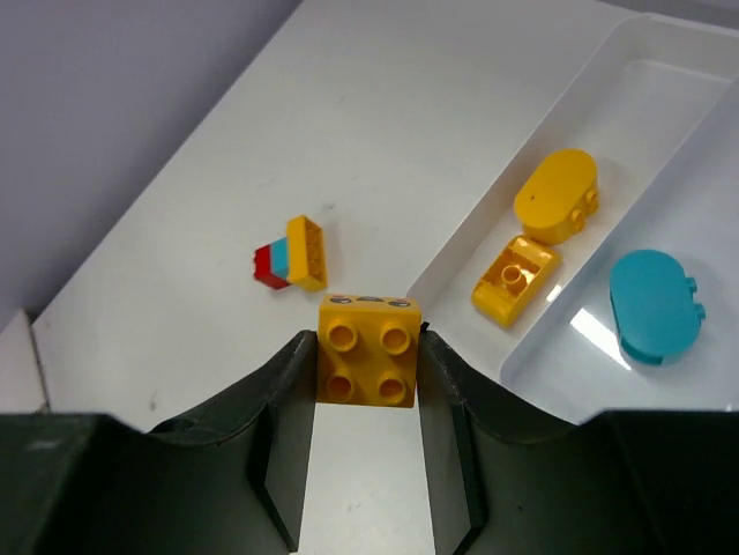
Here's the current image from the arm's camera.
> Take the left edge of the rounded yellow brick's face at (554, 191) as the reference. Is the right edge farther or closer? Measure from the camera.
Closer
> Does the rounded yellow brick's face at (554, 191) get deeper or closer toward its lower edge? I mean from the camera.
Closer
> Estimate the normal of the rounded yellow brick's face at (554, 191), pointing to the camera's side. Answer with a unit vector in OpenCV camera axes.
[-0.47, -0.34, -0.82]
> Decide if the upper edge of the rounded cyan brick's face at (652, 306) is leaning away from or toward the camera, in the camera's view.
Away
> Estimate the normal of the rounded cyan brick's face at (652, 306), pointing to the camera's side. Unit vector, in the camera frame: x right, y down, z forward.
[-0.45, -0.33, -0.83]
